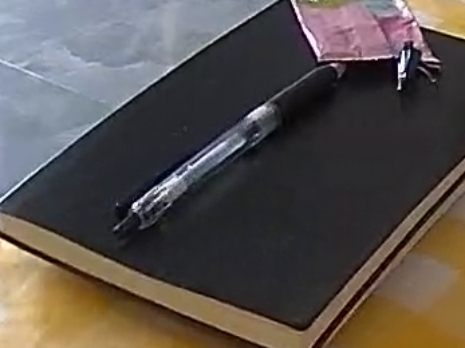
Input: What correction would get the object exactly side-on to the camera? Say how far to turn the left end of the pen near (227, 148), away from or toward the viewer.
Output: Turn it away from the viewer by 39 degrees
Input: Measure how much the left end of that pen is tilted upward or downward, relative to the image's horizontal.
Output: Down by 37 degrees
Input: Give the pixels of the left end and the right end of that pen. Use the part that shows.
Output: (115, 235) and (342, 67)
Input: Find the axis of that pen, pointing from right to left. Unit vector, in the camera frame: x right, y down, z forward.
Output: [-0.63, 0.47, -0.61]
